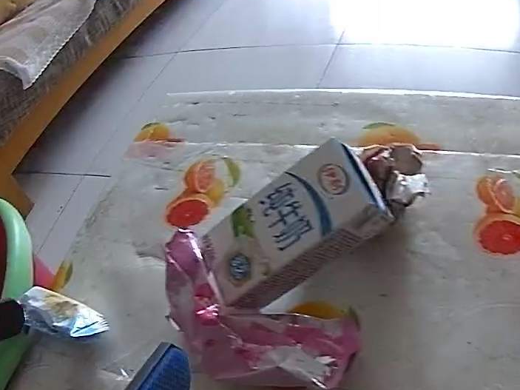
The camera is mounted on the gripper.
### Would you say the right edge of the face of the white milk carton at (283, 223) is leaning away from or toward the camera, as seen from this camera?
Toward

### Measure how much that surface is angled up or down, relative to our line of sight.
Up by 15°

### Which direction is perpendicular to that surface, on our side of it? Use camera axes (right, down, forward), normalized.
[-0.57, -0.28, -0.77]

